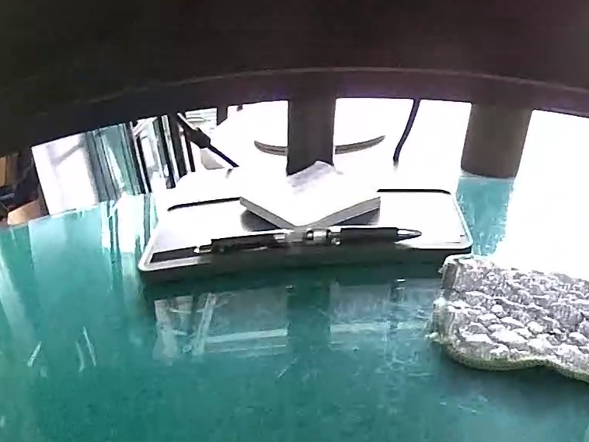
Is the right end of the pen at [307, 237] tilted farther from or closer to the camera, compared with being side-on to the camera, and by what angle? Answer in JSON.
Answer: {"direction": "closer", "degrees": 4}
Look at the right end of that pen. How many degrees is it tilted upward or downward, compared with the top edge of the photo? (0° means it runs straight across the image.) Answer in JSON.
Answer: {"direction": "up", "degrees": 4}
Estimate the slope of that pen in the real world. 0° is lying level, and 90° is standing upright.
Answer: 1 deg.
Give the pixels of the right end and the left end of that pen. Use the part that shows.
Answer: [421, 233] and [195, 249]
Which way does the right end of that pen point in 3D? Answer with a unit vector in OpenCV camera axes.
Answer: x=1.00, y=-0.03, z=-0.08
